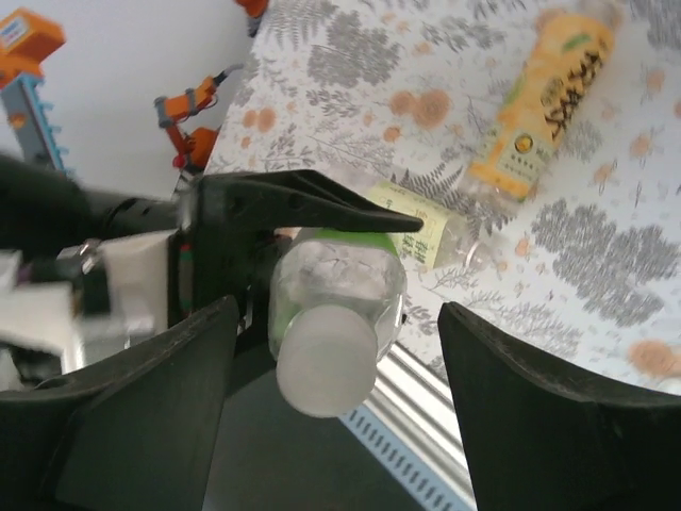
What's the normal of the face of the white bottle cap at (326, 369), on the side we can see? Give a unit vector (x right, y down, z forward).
(0.04, 0.16, -0.99)
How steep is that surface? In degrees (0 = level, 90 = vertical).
41°.
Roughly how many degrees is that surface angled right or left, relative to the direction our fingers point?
4° right.
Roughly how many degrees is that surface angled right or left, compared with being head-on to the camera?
1° right.
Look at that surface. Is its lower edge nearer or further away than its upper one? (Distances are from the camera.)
Further away.
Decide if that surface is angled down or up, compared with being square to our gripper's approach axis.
Up.
